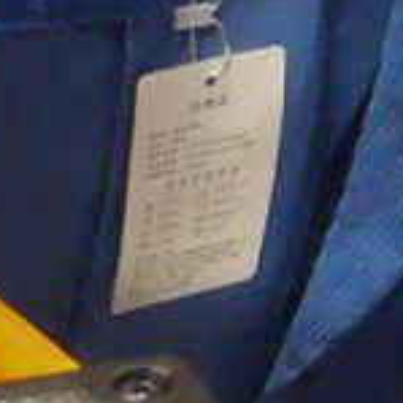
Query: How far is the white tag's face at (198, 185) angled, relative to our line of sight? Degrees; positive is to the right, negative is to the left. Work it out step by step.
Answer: Normal (right, down, forward): [0.46, 0.39, -0.80]
Result: 30
